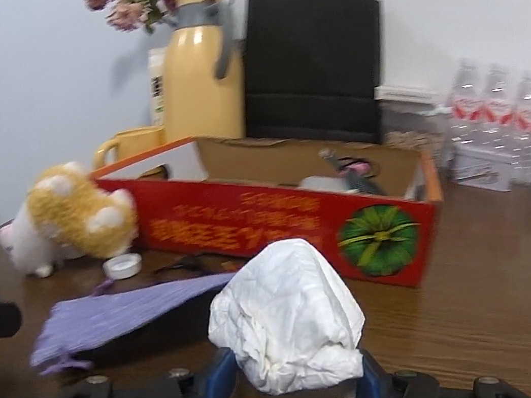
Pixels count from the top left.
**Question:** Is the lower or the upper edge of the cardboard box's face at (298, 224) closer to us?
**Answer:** Upper.

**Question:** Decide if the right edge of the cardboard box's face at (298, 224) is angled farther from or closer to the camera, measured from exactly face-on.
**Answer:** Closer.

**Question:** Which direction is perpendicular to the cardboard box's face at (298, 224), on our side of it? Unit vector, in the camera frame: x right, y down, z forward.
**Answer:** x=-0.33, y=0.33, z=-0.88

